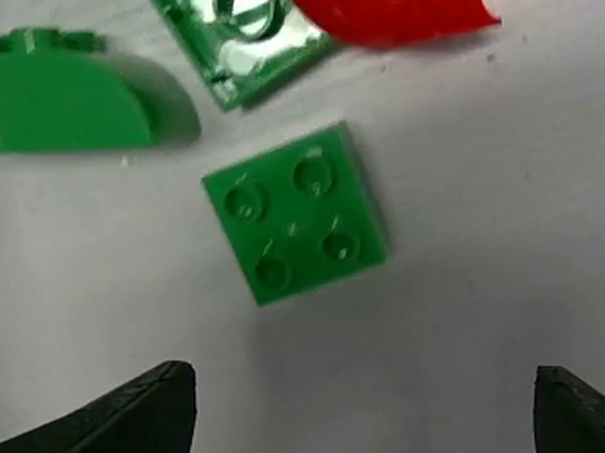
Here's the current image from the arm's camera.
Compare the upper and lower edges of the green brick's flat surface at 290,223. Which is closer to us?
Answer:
Upper.
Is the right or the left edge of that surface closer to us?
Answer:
Right.
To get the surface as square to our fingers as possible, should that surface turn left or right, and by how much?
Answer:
0°.
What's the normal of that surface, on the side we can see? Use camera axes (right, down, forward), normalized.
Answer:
x=-0.13, y=0.26, z=-0.96
